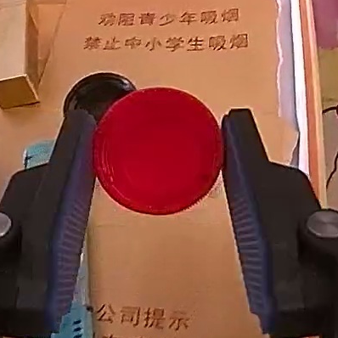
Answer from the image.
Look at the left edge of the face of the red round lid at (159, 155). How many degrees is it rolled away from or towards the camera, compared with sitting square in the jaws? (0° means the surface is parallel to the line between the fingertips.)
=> away by 5°
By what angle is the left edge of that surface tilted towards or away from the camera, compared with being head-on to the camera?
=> away by 5°
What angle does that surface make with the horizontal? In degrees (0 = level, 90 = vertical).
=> 24°
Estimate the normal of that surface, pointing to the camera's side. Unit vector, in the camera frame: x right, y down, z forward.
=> (-0.07, 0.01, -1.00)
